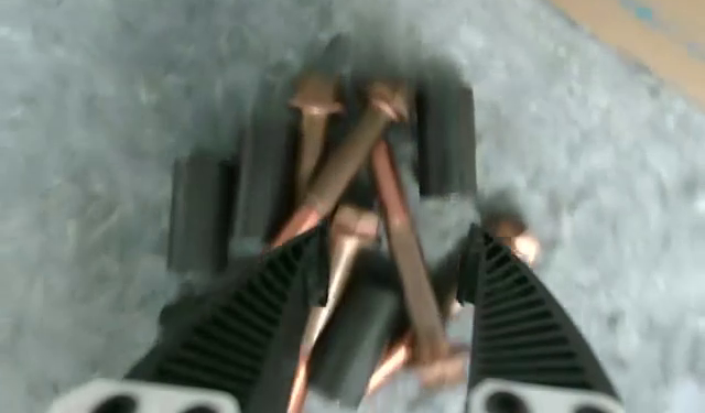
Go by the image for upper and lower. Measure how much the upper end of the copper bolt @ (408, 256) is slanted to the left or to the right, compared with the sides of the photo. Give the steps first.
Ends: upper (377, 142); lower (443, 385)
Result: to the left by 15°
